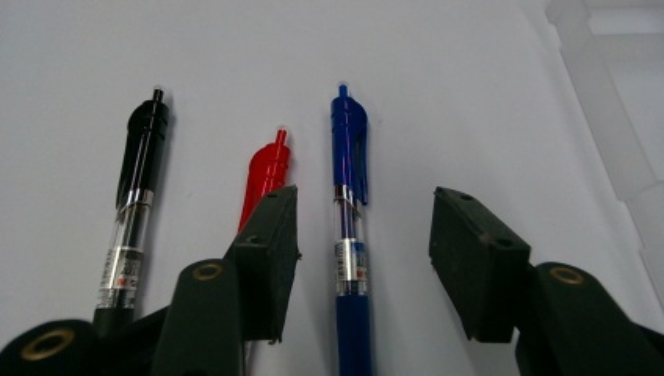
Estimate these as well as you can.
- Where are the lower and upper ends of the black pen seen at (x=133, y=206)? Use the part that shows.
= (x=112, y=335) and (x=153, y=87)
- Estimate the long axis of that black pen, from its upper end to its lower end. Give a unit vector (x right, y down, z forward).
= x=0.07, y=0.92, z=-0.38
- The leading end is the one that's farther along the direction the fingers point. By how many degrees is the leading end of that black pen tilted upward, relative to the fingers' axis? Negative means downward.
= 49
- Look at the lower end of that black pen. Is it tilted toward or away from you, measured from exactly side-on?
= Toward.
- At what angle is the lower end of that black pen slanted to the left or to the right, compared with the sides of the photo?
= 9 degrees left.
